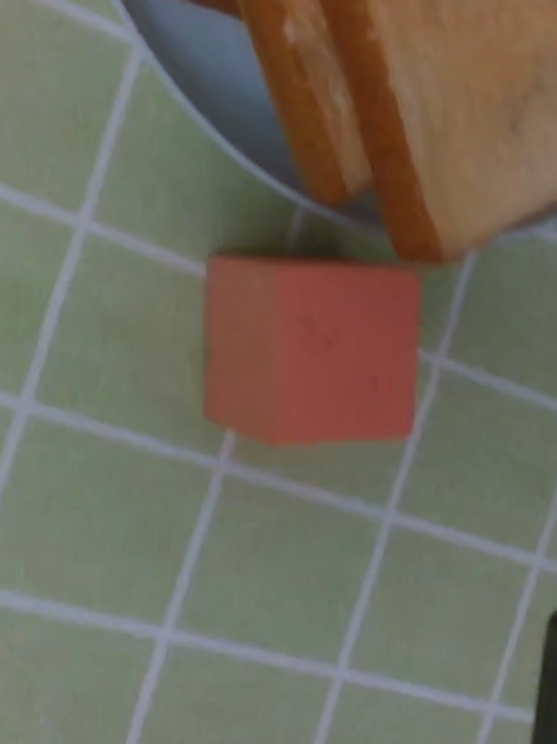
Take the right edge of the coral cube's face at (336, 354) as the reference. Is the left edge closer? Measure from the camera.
yes
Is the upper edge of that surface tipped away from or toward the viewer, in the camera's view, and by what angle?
toward by 6 degrees
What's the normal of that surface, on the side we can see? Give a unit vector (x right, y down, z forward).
[0.46, 0.10, -0.88]
